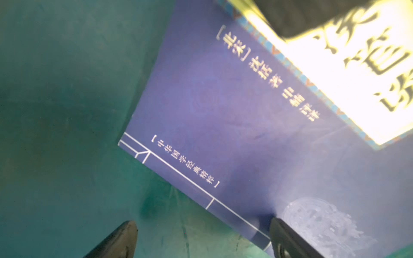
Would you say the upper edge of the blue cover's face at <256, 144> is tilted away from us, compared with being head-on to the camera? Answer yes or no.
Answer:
no
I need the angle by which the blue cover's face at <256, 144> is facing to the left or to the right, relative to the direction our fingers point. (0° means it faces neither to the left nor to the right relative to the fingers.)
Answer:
to the left by 2°
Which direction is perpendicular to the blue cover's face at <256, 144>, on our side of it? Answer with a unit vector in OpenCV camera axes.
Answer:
[-0.02, 0.19, -0.98]
